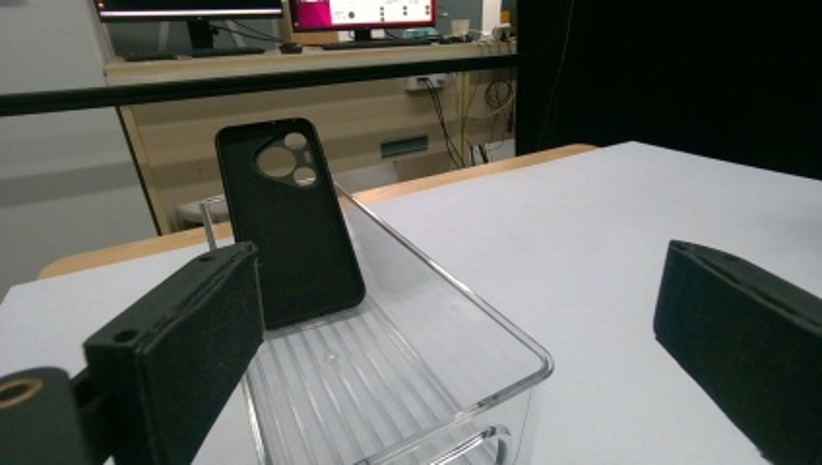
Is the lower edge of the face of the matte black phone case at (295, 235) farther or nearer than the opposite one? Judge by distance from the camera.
nearer
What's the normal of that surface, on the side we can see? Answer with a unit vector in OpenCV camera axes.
[0.20, -0.40, -0.89]
